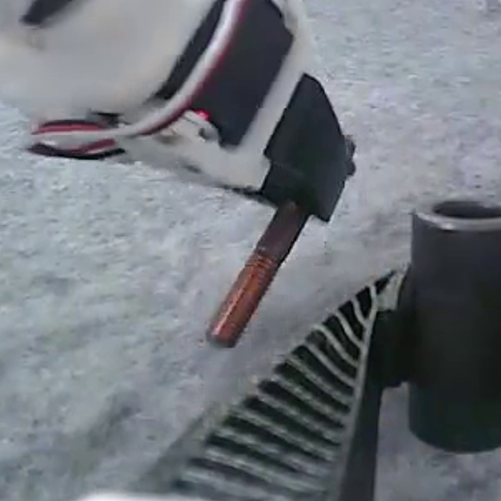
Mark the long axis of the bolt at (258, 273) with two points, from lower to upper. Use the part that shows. (217, 345) and (296, 206)
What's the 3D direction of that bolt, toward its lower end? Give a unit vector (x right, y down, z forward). [-0.47, 0.88, -0.11]
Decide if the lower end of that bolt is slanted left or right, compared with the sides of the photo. Left.
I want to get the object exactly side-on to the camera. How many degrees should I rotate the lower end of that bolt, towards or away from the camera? Turn it 5 degrees away from the camera.
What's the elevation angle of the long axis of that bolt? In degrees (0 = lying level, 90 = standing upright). 39 degrees.
